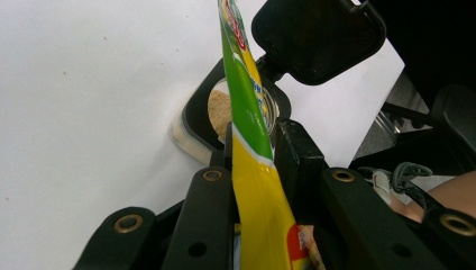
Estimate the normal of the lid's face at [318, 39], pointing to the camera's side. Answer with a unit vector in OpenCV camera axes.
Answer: x=-0.45, y=0.73, z=-0.51
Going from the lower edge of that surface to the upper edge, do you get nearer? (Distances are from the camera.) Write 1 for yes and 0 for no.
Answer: 1
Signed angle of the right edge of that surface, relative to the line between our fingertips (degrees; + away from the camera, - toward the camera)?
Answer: -27
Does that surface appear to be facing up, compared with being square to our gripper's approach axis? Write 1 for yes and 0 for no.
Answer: 0
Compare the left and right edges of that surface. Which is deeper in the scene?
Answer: left
